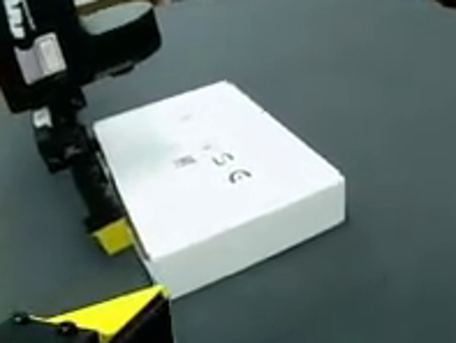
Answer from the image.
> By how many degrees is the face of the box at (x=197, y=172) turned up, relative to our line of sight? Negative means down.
55
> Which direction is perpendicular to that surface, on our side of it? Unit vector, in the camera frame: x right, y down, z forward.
[-0.14, -0.81, -0.57]
